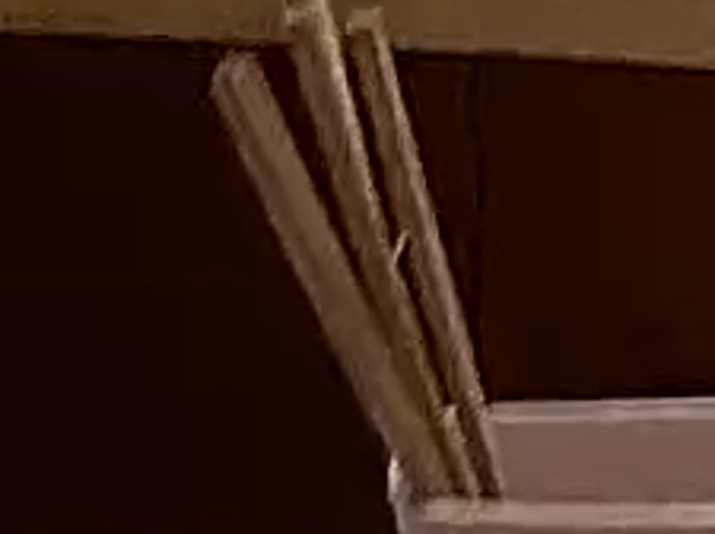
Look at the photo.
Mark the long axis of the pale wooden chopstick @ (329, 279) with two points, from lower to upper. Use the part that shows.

(441, 500) and (221, 57)

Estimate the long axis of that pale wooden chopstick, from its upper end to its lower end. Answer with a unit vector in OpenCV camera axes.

[0.40, 0.80, 0.44]

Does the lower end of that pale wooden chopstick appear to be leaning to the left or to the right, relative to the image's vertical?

Right.

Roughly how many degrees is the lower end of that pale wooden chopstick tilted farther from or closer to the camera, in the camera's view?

Farther by 27°.

